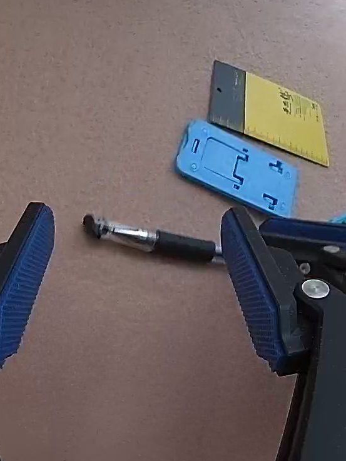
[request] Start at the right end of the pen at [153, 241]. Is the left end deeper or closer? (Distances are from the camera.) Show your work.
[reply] Ends: left [82, 223]; right [224, 256]
Axis, right to left (right, down, forward): x=-0.92, y=-0.22, z=-0.34
Result: Closer.
